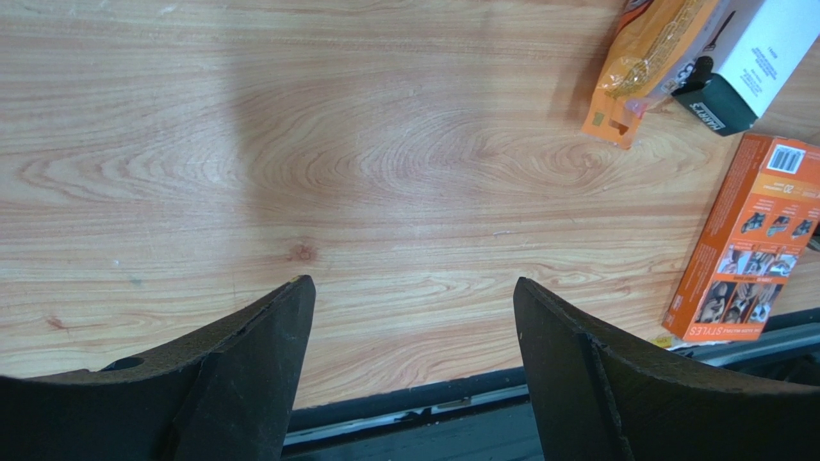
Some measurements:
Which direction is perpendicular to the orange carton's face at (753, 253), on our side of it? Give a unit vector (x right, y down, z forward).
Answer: x=0.28, y=0.34, z=-0.90
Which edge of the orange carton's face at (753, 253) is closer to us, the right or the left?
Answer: the left edge
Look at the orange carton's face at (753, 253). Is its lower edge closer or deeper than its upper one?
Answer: deeper
